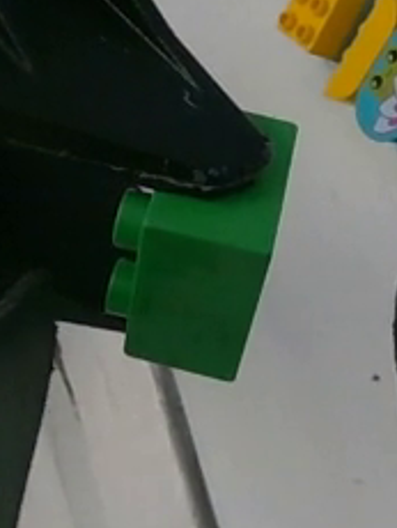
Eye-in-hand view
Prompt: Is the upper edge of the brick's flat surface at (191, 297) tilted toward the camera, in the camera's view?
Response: Yes.

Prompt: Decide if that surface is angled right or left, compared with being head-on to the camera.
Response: Left.

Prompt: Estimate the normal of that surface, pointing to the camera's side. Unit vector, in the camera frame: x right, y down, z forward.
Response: [-0.17, 0.65, -0.74]

